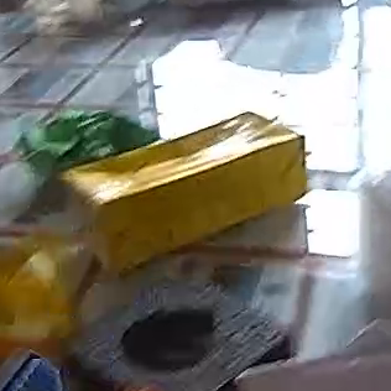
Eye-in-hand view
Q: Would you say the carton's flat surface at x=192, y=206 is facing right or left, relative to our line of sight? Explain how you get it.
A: Normal (right, down, forward): x=0.51, y=0.32, z=-0.80
Result: Right
